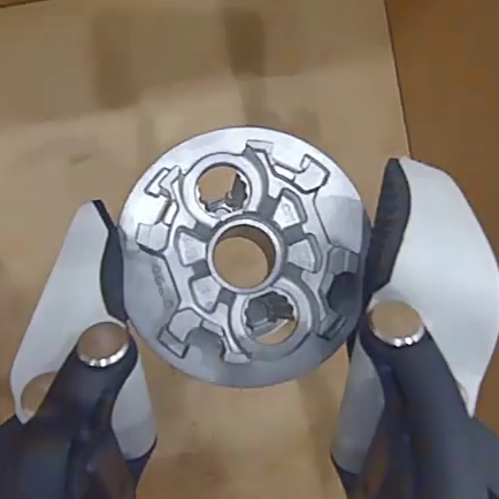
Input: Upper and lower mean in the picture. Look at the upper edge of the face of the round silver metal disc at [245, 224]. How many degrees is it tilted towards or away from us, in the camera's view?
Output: away from us by 4 deg
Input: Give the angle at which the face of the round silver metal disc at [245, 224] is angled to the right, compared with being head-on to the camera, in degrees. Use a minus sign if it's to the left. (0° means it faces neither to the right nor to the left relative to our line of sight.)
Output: 1
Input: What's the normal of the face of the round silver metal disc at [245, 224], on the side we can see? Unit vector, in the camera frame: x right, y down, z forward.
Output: (0.02, -0.03, -1.00)
